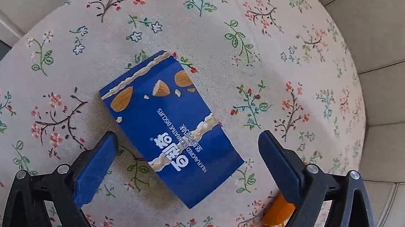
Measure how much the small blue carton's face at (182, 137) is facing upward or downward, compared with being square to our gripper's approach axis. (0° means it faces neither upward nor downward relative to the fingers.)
Up by 24°.

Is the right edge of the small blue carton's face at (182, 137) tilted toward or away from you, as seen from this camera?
Away.

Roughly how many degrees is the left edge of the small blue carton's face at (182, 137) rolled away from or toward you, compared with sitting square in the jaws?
Toward by 17°.

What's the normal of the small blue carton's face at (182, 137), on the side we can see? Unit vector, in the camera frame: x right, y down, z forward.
x=0.38, y=0.00, z=-0.93

